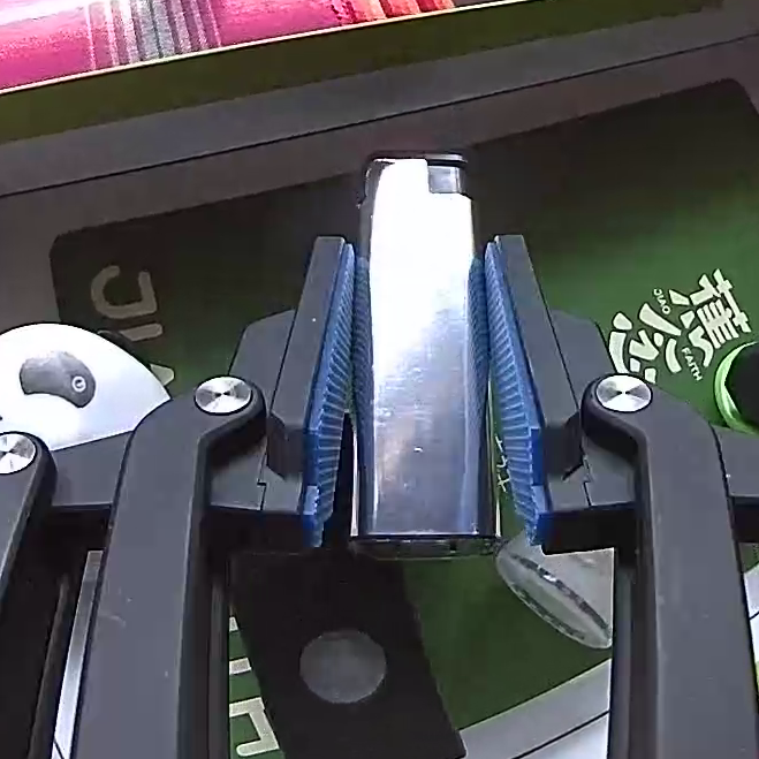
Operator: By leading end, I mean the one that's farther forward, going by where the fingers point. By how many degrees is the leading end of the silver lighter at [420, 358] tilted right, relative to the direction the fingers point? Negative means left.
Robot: -1
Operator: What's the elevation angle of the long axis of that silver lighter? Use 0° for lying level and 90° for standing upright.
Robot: 9 degrees
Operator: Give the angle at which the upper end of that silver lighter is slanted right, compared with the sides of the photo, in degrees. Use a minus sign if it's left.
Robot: -1
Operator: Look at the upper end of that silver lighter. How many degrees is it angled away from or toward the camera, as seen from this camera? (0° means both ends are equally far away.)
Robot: 26 degrees away from the camera
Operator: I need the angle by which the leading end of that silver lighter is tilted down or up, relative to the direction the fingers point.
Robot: 28 degrees up
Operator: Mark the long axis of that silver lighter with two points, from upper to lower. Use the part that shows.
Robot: [415, 157] and [424, 556]
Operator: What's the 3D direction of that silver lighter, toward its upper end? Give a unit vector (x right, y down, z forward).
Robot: [0.01, -0.93, 0.37]
